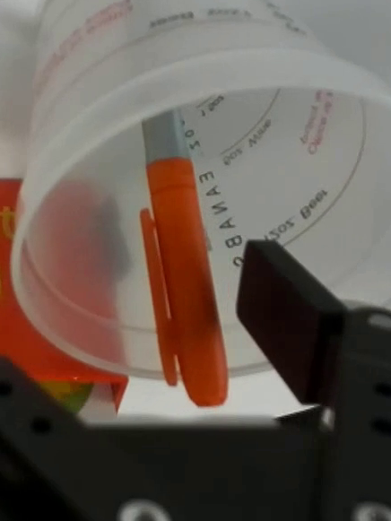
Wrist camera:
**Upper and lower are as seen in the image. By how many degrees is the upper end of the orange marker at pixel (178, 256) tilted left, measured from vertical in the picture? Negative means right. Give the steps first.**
Ends: upper (161, 113); lower (195, 406)
Result: 7

